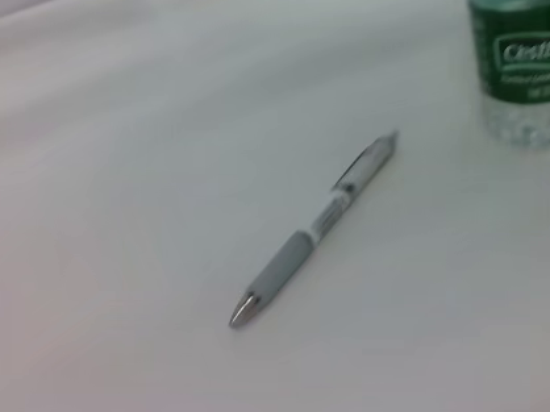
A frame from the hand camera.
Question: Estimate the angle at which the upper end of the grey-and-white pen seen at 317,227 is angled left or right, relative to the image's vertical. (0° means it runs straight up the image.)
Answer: Right by 40°

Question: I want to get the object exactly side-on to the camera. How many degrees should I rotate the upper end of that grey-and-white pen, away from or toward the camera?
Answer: Turn it toward the camera by 37°

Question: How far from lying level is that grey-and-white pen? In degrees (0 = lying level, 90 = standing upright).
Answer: 1°

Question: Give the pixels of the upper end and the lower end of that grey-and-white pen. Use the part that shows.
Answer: 396,131 and 233,329

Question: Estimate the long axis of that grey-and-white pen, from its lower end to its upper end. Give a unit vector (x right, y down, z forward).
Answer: [0.55, -0.60, 0.58]

